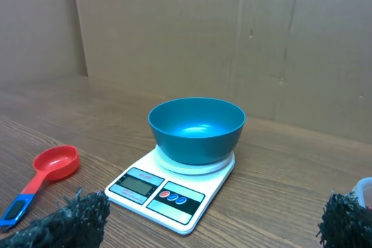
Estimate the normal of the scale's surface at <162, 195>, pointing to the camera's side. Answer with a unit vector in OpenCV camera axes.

x=-0.07, y=-0.85, z=-0.53

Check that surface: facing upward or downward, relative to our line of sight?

Up

